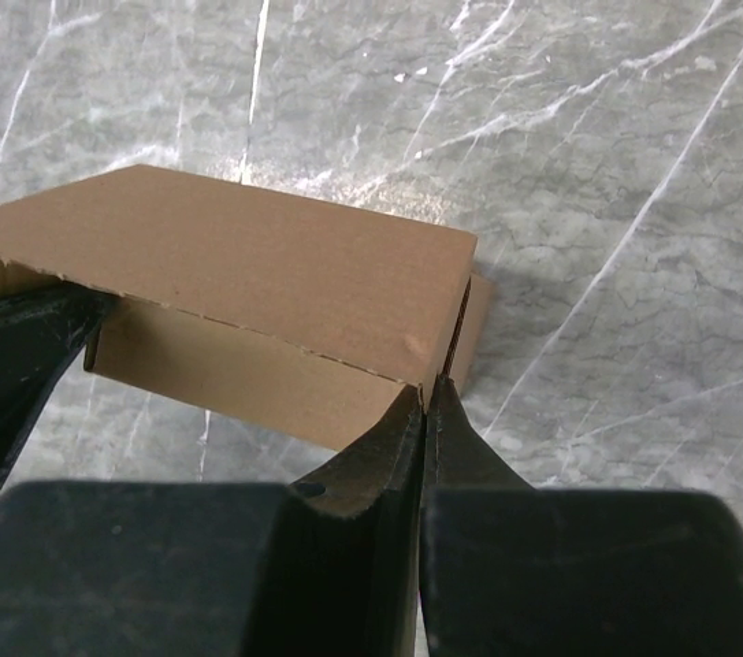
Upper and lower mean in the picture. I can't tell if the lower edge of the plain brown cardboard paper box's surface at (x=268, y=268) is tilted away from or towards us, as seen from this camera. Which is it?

Towards us.

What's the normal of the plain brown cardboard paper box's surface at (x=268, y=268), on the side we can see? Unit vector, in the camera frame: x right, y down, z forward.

[0.08, -0.82, -0.57]

